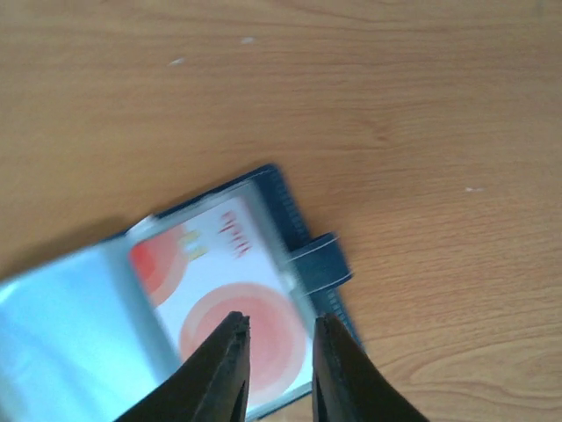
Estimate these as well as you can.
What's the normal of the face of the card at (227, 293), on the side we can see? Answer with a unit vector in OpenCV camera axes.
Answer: (0.05, -0.01, -1.00)
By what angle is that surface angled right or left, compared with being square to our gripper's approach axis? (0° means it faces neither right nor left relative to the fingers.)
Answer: 5 degrees right
